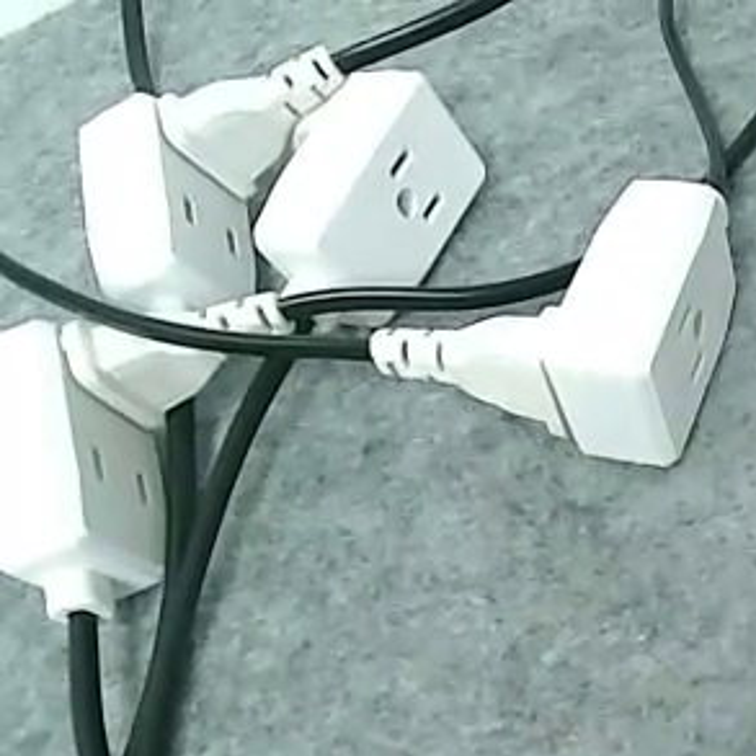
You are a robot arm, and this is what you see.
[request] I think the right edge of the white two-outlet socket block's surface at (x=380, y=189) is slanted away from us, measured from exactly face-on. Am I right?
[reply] yes
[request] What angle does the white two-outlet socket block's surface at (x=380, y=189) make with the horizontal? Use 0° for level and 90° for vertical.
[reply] 82°
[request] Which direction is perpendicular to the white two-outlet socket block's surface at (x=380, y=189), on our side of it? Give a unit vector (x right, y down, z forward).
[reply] x=0.66, y=0.07, z=-0.75
